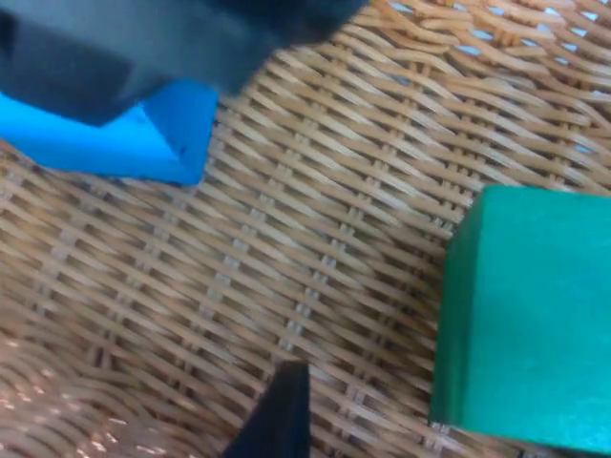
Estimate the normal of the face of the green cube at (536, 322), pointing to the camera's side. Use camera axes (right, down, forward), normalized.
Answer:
x=-0.13, y=-0.26, z=-0.96
